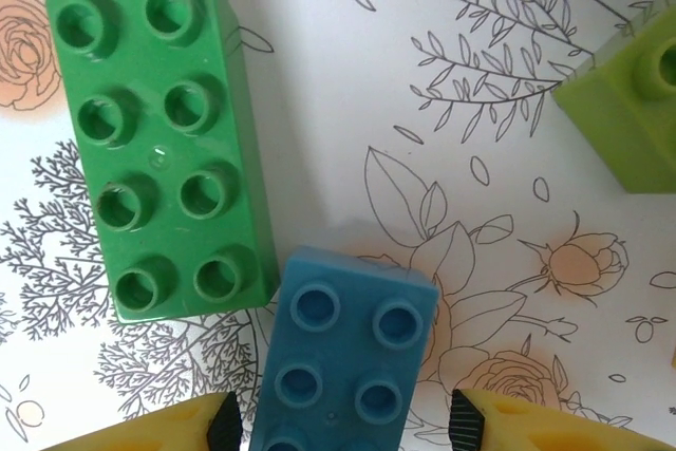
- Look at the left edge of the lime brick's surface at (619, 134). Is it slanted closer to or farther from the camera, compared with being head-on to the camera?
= farther from the camera
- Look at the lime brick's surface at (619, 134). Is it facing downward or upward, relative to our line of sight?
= downward
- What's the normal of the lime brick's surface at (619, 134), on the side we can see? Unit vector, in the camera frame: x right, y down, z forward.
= [-0.75, 0.66, 0.05]
